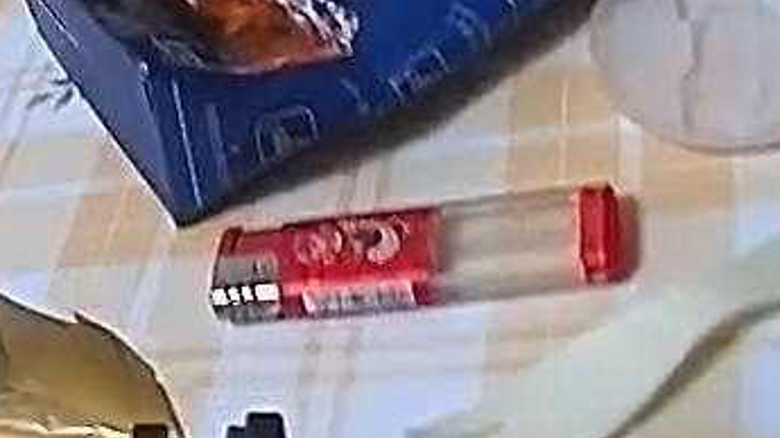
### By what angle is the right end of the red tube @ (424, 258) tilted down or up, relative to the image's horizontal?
8 deg up

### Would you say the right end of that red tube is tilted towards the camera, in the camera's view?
yep

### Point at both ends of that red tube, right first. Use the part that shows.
(641, 228) and (207, 285)

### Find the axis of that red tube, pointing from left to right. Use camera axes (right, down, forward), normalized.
(0.97, -0.13, -0.19)

